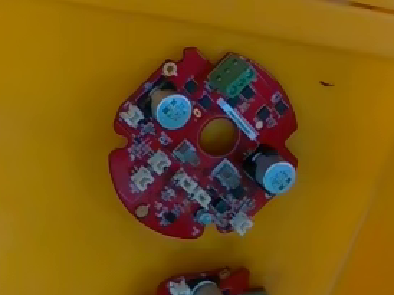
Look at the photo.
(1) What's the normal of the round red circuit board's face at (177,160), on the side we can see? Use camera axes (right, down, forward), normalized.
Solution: (0.39, 0.36, -0.85)
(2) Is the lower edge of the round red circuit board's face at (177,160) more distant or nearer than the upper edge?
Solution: More distant.
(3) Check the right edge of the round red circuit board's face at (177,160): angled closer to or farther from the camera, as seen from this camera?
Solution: Farther.
